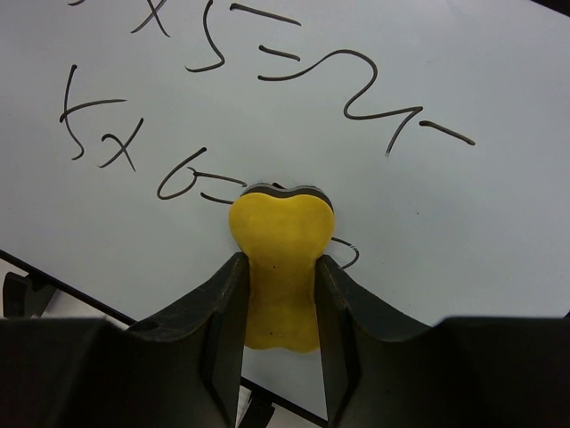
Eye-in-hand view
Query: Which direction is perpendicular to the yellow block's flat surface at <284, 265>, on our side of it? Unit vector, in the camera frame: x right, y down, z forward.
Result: x=-0.08, y=0.31, z=-0.95
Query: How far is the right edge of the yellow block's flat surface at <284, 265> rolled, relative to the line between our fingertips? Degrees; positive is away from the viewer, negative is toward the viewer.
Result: -5
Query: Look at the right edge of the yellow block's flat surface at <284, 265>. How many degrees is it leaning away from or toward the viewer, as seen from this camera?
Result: Toward by 5°
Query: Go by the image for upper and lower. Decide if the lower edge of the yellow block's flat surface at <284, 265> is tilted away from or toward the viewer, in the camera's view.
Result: Away
